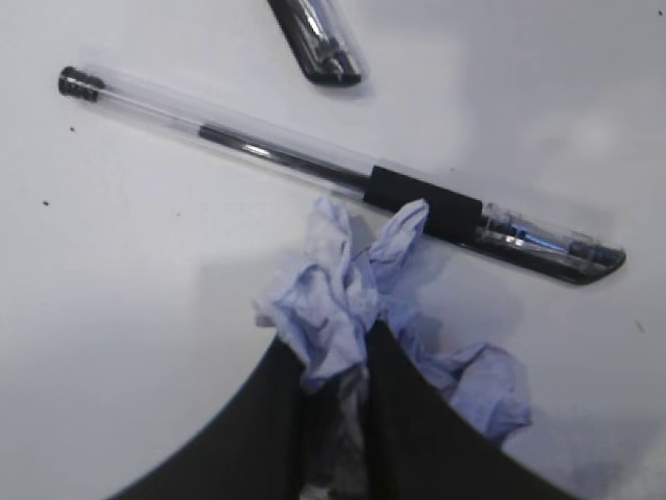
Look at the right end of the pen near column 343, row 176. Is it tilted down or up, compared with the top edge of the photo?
Down
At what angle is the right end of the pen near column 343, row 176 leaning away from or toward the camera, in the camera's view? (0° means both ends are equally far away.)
Toward the camera by 7°
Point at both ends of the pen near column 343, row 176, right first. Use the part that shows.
column 618, row 275 and column 60, row 72
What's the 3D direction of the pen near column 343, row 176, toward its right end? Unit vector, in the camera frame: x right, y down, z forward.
(0.93, 0.35, -0.06)
